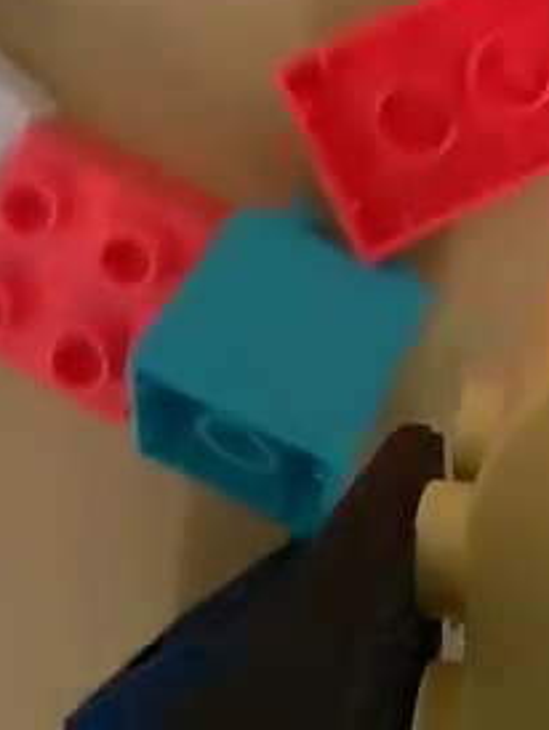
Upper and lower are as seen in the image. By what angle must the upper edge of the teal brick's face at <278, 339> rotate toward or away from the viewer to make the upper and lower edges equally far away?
Turn it 20 degrees toward the viewer.
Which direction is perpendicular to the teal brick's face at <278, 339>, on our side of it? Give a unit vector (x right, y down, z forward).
[0.03, -0.32, -0.95]
